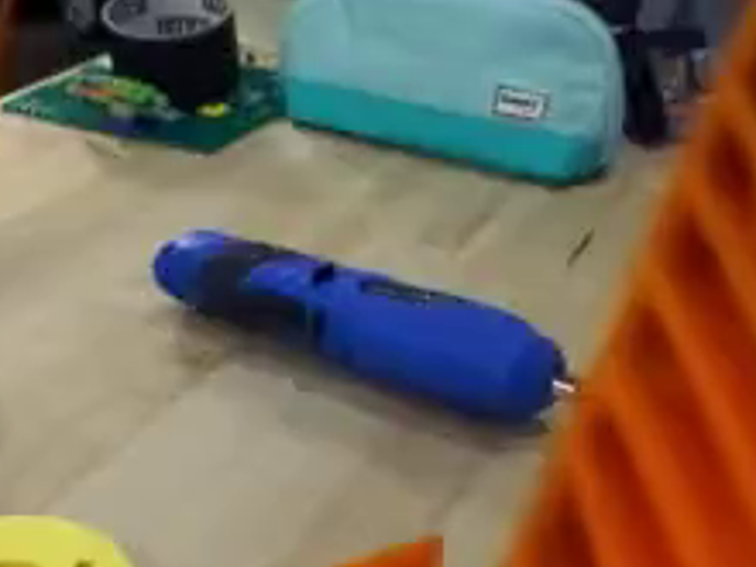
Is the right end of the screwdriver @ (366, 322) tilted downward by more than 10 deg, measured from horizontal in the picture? yep
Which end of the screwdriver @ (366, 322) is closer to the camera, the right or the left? right
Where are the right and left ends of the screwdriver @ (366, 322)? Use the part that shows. (567, 392) and (157, 250)
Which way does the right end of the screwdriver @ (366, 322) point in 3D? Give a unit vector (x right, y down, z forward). [0.81, 0.26, -0.53]
